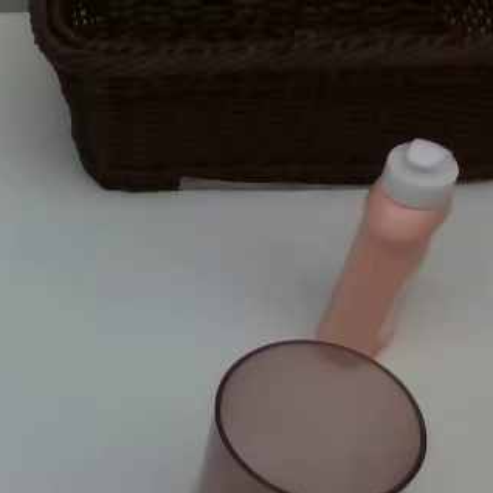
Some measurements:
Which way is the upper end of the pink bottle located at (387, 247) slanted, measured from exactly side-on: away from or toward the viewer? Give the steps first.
Ends: upper (433, 142); lower (343, 346)
Axis, lower to upper (right, down, forward): [0.17, -0.70, -0.69]
Result: Toward.

